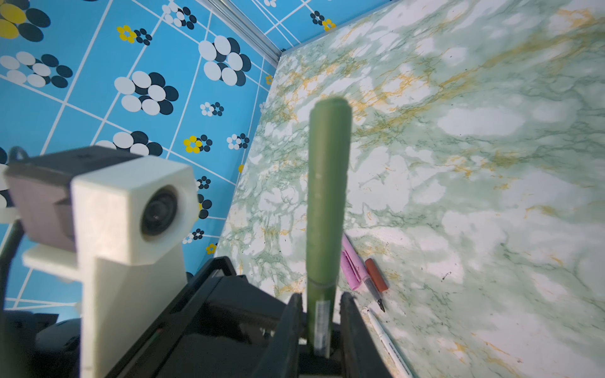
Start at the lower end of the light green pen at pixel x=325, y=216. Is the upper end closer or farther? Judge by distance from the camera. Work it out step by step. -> Ends: upper x=332, y=97; lower x=317, y=356
Axis, lower to upper (right, down, forward): [0.02, -0.93, -0.37]
Result: Closer.
